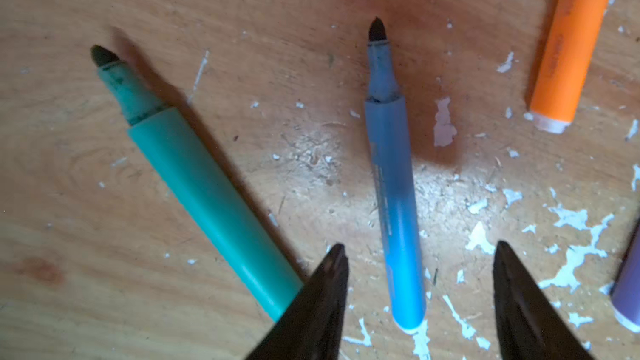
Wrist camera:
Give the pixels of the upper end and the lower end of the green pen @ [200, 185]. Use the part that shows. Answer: [96, 45] and [290, 305]
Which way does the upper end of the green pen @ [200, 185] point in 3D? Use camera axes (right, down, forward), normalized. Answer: (-0.54, -0.79, -0.30)
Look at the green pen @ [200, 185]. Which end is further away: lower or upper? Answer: the lower end
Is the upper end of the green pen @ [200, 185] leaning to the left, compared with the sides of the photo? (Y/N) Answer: Y
